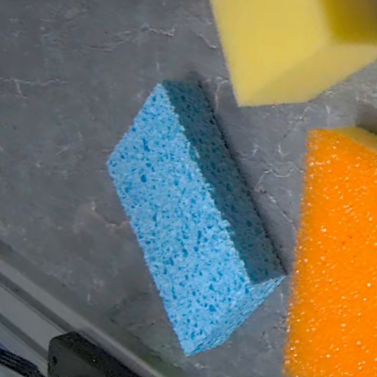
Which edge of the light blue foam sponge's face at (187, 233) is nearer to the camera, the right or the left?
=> right
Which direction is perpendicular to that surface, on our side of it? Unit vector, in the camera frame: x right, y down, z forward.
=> (-0.91, 0.13, -0.40)
